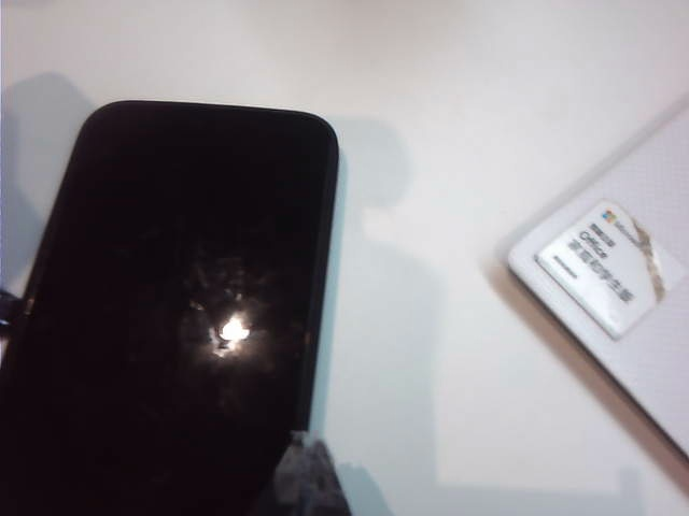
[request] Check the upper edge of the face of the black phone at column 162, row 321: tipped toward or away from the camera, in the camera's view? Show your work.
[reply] Normal (right, down, forward): [-0.03, -0.34, -0.94]
Result: Away.
